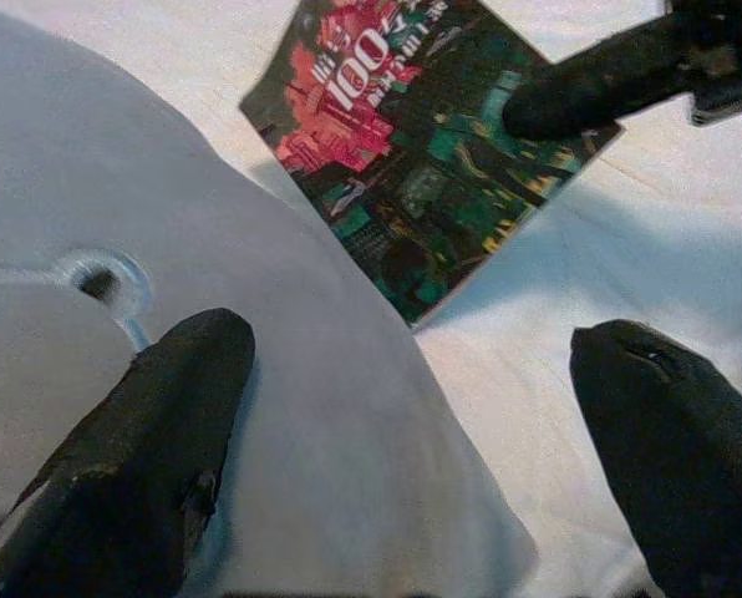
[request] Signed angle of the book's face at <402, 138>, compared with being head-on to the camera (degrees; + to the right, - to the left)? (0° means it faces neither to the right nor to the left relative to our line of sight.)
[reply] -33
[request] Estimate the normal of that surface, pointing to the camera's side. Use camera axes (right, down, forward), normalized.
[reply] (-0.59, 0.12, -0.80)
